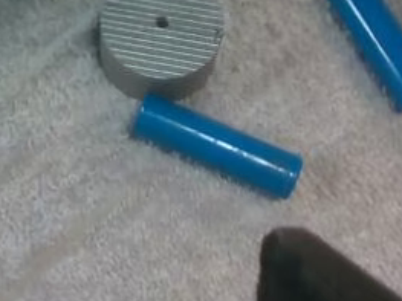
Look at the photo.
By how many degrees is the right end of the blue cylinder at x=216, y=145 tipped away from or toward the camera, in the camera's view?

Away by 3 degrees

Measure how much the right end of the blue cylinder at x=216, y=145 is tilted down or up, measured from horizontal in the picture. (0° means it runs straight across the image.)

Down by 23 degrees

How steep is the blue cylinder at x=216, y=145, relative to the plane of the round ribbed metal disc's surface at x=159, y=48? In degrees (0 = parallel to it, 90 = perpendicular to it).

2 degrees

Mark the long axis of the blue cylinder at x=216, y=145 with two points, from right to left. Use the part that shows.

x=297, y=180 and x=138, y=112

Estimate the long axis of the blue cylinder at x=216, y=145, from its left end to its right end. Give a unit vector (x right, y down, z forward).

(0.92, 0.39, 0.03)

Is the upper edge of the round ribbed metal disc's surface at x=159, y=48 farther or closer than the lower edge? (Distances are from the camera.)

Farther

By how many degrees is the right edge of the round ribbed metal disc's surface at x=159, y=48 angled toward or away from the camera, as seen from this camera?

Away by 5 degrees

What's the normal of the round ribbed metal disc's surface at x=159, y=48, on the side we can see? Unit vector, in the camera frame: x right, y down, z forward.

(0.12, -0.29, -0.95)

